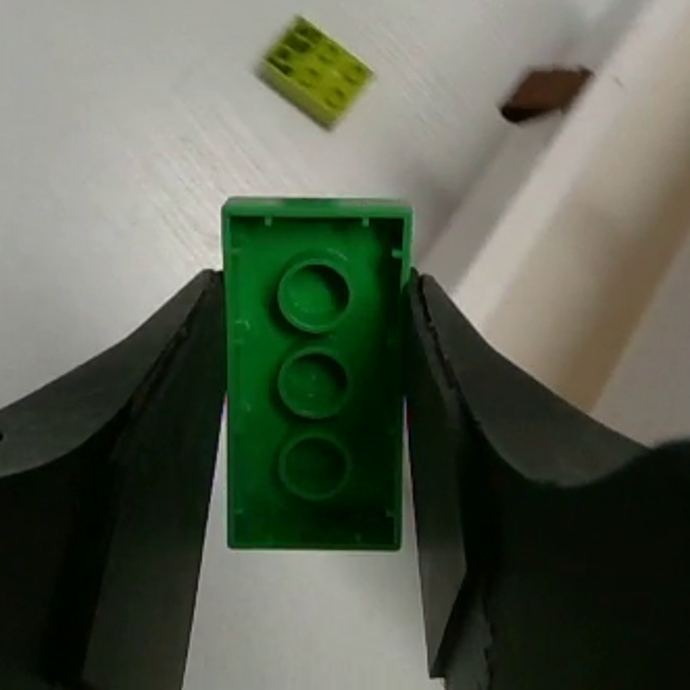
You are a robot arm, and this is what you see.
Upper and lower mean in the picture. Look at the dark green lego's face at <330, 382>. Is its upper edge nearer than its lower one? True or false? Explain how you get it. Normal (right, down, forward): (0.04, 0.26, -0.96)
Result: True
